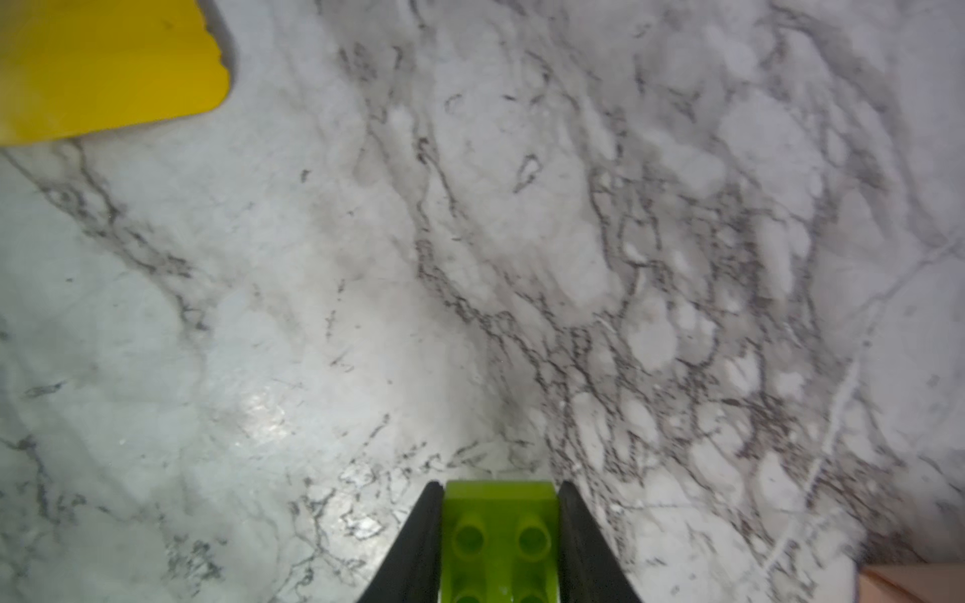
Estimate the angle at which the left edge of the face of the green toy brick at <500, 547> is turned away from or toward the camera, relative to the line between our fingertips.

2 degrees away from the camera

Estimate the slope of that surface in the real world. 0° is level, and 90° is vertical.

9 degrees

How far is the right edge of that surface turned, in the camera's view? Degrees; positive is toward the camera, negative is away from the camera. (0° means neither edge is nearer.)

1

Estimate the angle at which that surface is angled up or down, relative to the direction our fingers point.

30 degrees up

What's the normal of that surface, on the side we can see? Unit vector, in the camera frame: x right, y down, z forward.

(-0.06, -0.09, -0.99)

